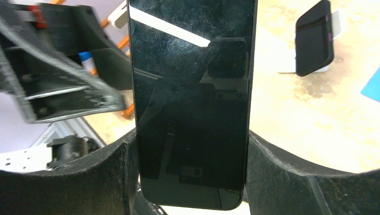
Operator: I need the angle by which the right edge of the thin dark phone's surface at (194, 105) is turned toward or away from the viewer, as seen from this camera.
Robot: 6 deg toward
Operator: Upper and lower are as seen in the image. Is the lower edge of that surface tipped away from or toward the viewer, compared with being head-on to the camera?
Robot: Away
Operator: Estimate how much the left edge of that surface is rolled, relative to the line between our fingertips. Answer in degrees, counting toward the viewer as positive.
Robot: -6
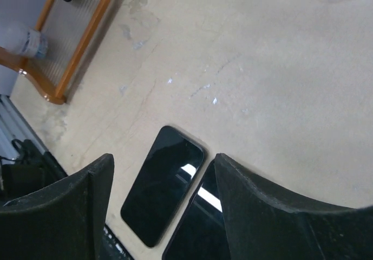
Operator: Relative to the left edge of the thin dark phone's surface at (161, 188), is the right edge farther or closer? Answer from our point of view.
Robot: Closer
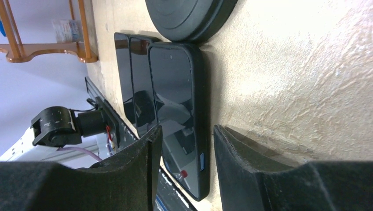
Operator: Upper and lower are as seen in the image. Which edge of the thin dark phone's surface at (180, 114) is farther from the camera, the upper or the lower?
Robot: Lower
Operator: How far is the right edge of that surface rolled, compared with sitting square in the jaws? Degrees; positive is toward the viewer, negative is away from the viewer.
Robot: 54
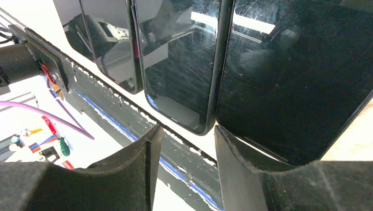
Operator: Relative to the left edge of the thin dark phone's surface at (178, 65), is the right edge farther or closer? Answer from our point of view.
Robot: Closer
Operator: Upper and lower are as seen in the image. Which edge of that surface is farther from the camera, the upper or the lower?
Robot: Lower
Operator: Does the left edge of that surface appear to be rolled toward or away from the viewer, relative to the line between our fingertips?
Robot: Away
